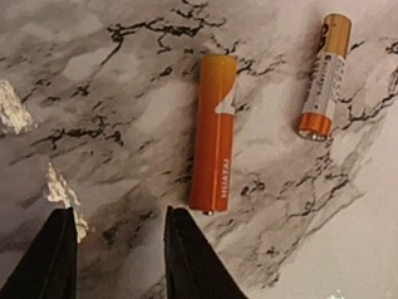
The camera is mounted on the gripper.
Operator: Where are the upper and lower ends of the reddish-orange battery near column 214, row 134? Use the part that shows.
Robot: column 218, row 55 and column 207, row 212
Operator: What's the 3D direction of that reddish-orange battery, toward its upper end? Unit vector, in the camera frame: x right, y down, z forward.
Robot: x=0.07, y=-1.00, z=0.05
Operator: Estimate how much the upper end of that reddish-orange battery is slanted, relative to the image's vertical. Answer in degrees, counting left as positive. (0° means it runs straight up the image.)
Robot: -4
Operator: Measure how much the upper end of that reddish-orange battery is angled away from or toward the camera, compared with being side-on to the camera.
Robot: 5 degrees away
